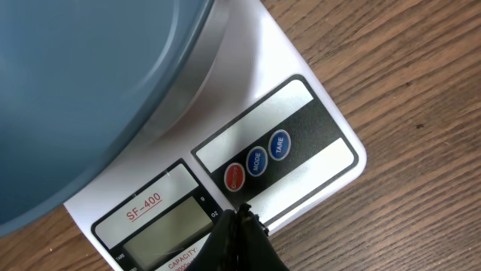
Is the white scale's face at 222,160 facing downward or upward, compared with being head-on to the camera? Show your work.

Normal (right, down, forward): (-0.06, 0.11, -0.99)
Result: Down.

